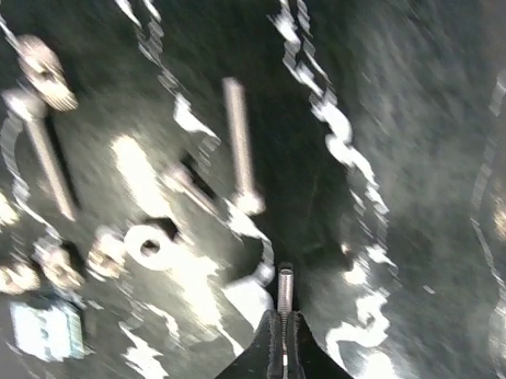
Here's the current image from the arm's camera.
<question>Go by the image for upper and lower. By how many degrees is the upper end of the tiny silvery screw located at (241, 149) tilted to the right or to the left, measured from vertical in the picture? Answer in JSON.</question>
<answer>{"direction": "left", "degrees": 7}</answer>
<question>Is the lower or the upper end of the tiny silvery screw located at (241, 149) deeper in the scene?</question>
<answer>lower</answer>
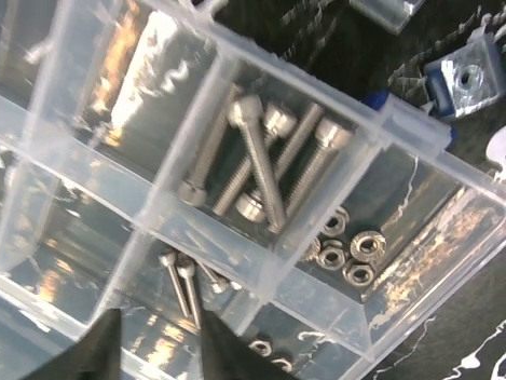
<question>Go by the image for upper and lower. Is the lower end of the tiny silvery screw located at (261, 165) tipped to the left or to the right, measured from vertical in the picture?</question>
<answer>right</answer>
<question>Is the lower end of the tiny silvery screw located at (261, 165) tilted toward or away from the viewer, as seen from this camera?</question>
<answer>away</answer>
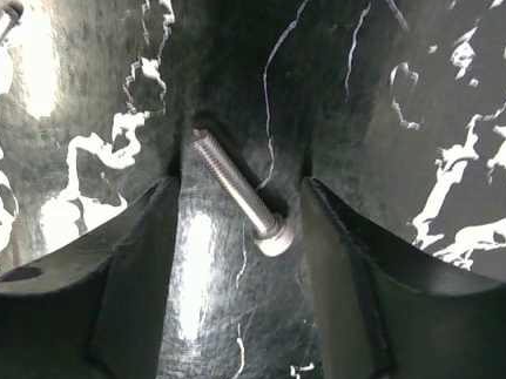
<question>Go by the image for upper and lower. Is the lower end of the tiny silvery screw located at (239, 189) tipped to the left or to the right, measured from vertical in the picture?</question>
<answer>right</answer>
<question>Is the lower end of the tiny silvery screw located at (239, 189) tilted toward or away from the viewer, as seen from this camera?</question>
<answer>away</answer>
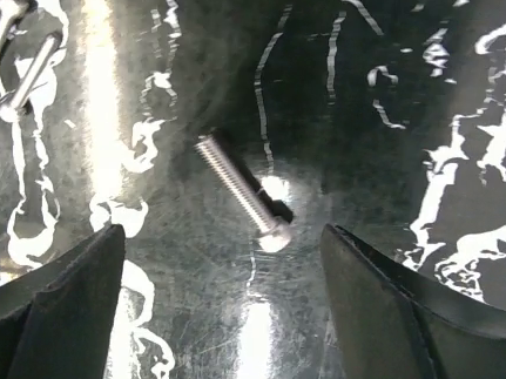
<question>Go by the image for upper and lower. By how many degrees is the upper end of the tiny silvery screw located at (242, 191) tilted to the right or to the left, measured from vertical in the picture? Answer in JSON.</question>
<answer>{"direction": "left", "degrees": 38}</answer>
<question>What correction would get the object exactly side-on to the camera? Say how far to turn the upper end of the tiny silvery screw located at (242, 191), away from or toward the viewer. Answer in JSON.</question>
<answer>{"turn": "away", "degrees": 11}</answer>
